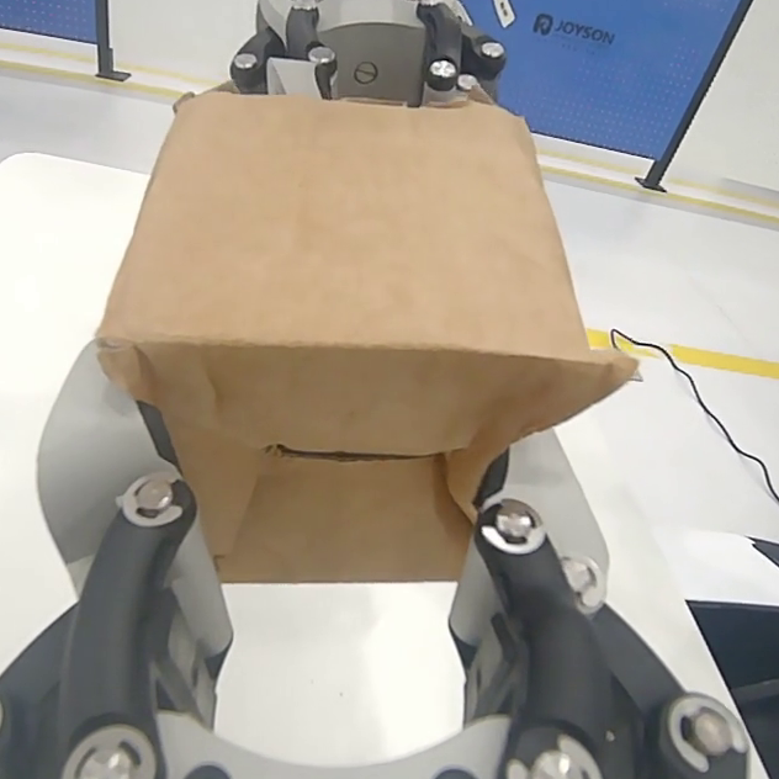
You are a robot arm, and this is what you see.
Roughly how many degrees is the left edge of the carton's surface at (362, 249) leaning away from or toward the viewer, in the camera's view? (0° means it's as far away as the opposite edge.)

Toward by 6 deg

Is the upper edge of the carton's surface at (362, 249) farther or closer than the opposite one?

Farther

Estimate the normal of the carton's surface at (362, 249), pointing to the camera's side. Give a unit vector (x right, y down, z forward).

x=0.11, y=-0.54, z=-0.84

